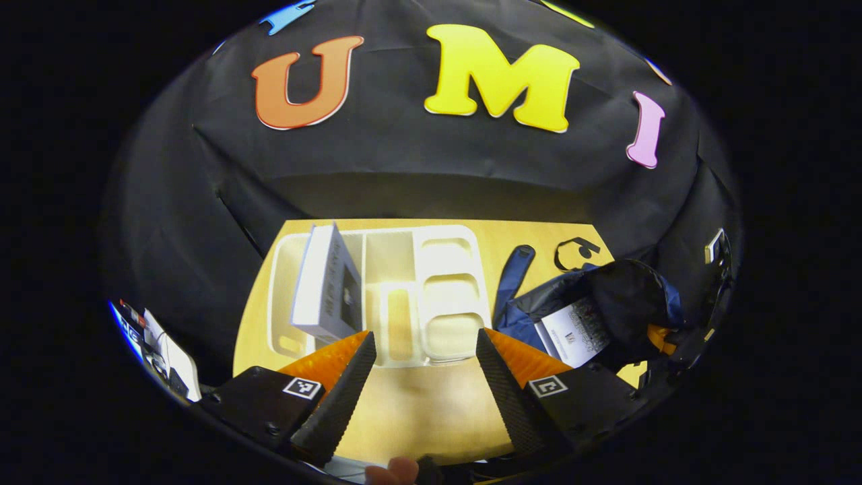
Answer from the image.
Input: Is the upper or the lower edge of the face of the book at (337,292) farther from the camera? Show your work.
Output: Normal (right, down, forward): (0.98, -0.13, 0.12)
Result: upper
